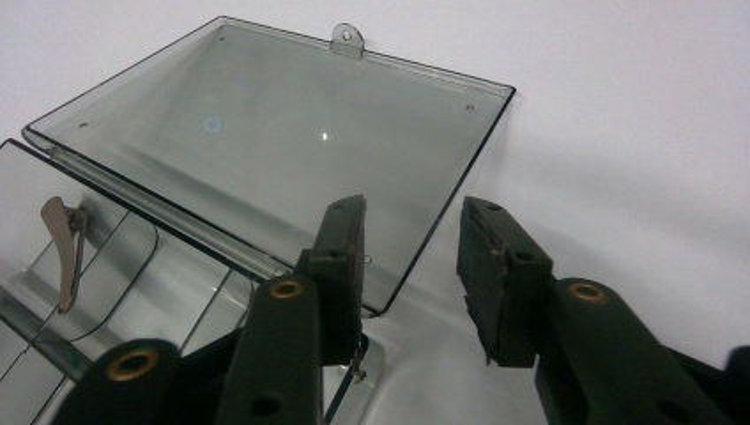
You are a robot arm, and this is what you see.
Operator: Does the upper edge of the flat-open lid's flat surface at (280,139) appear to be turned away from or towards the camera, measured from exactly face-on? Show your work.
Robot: Normal (right, down, forward): (-0.19, -0.40, -0.90)
Result: Away.
